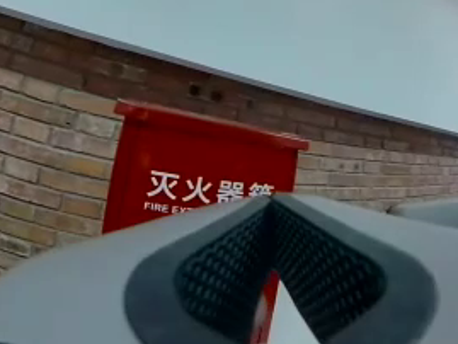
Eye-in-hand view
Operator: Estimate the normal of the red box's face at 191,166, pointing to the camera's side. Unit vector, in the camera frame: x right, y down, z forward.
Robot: (0.28, 0.21, -0.94)
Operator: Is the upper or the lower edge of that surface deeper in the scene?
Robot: The lower edge.
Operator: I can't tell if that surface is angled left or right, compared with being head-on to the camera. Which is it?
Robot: Right.
